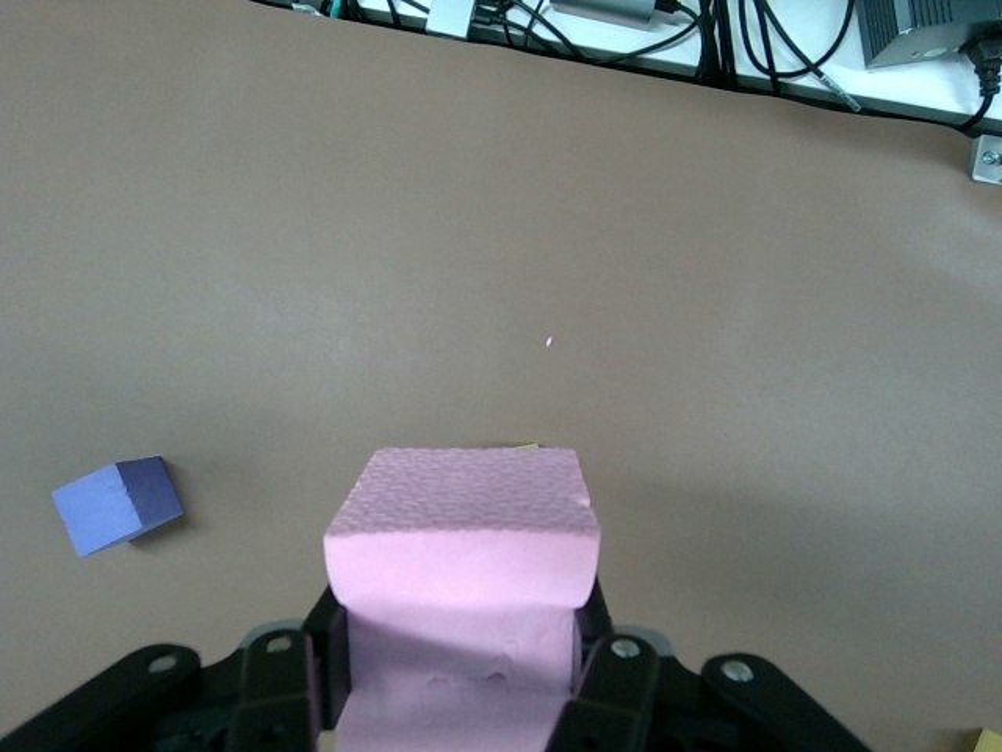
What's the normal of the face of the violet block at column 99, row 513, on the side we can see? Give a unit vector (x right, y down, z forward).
x=-0.05, y=-0.04, z=-1.00

